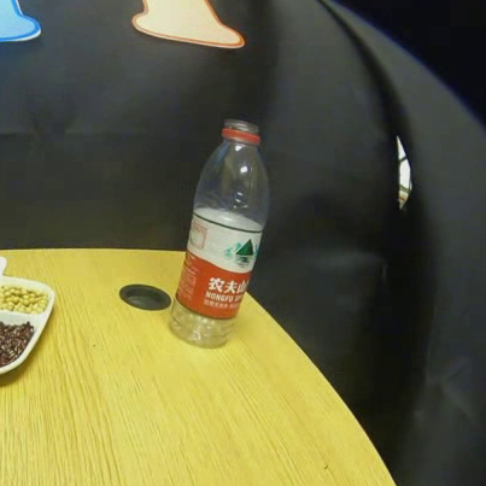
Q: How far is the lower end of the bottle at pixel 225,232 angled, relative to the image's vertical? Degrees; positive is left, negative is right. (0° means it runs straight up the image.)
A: 11
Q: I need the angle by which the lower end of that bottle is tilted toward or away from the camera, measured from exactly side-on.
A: 4° away
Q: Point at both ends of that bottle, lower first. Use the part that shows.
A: 194,344 and 239,120
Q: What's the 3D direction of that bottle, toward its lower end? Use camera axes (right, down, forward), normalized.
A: [-0.25, 0.96, 0.08]
